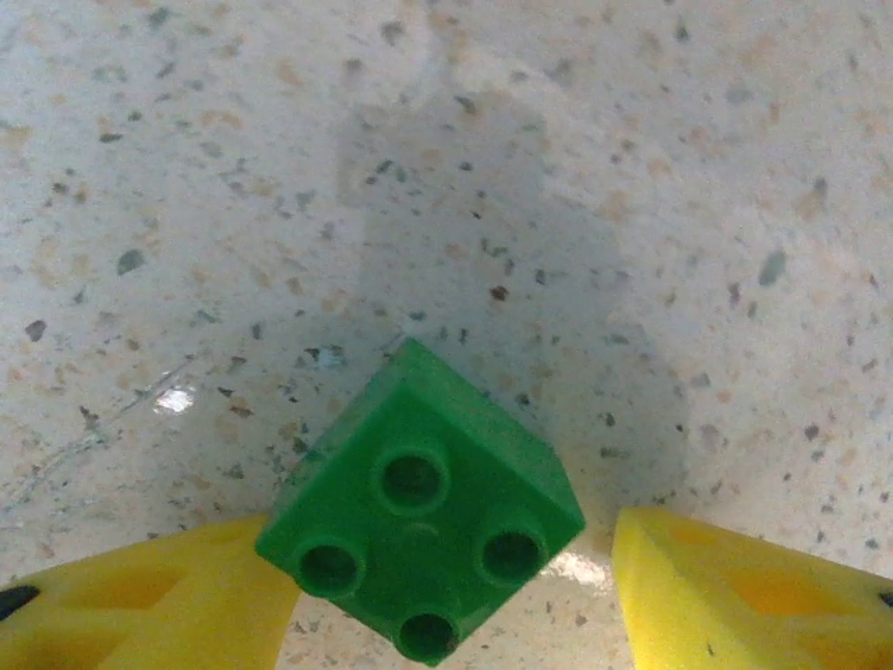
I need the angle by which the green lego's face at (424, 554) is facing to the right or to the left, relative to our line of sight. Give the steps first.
Normal (right, down, forward): [-0.01, 0.26, -0.96]
Result: To the left by 3°.
